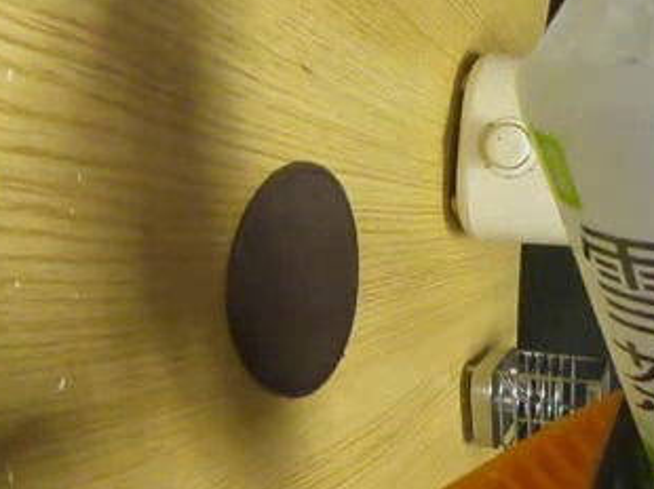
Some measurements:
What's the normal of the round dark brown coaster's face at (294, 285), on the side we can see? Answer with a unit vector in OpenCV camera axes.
(0.83, 0.07, -0.55)

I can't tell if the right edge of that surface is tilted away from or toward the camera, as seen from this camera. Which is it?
Away

